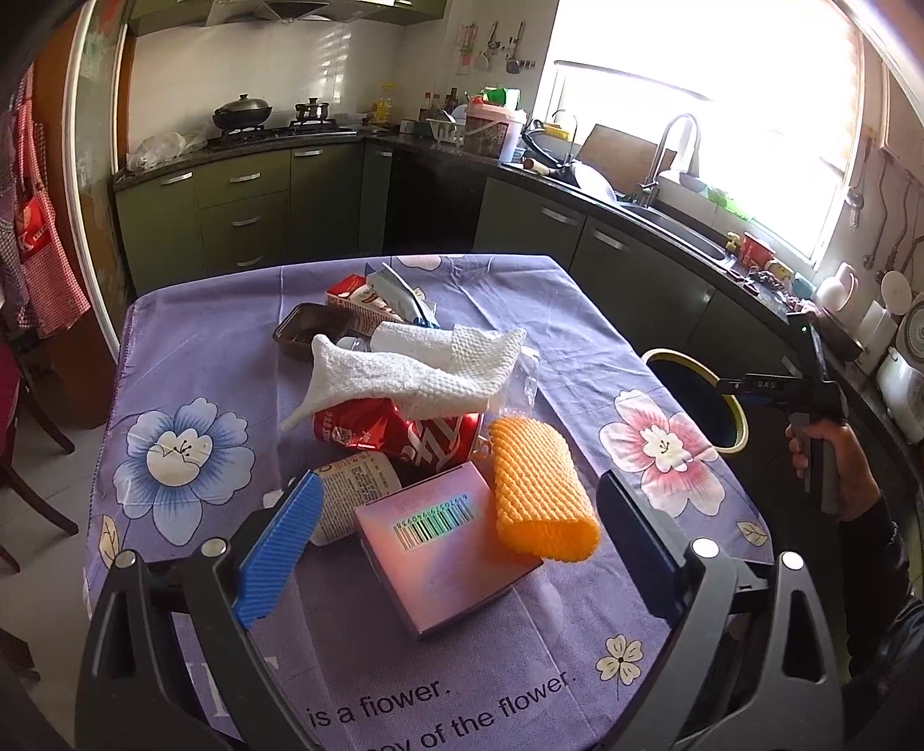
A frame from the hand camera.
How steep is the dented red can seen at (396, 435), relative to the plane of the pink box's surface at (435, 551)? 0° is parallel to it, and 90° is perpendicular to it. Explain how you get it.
Ends: right (477, 455); left (315, 412)
Axis, left to right (right, down, forward): x=0.97, y=0.22, z=-0.09
Other normal: x=0.18, y=-0.73, z=-0.66
Result: 4 degrees
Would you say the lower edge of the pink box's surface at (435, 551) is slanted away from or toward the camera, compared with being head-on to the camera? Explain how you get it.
Normal (right, down, forward): x=0.18, y=-0.73, z=-0.66
Result: Toward
